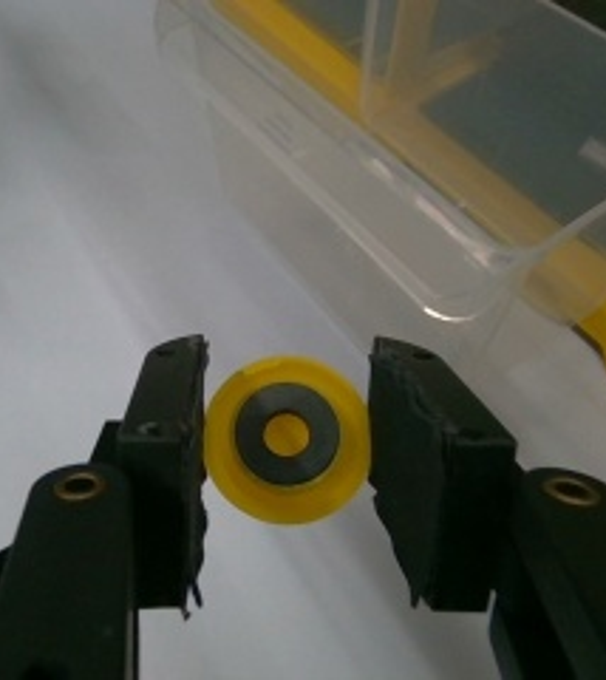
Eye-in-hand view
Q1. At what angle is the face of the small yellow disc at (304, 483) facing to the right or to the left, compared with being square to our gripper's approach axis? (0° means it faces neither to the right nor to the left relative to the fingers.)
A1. to the left by 2 deg

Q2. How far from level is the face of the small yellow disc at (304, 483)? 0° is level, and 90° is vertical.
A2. 19 deg

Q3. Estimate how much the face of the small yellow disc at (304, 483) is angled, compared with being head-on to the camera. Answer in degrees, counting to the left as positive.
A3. -6

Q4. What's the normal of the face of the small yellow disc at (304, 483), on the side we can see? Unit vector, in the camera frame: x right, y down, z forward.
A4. (0.10, -0.19, -0.98)

